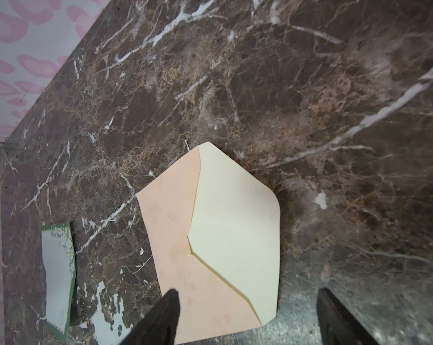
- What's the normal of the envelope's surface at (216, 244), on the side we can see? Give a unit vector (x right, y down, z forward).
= (-0.61, -0.02, -0.79)
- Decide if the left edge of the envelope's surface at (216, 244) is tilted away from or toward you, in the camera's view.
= away from me
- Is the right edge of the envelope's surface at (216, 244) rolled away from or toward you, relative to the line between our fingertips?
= toward me
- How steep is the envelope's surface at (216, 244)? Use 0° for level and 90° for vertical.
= 1°
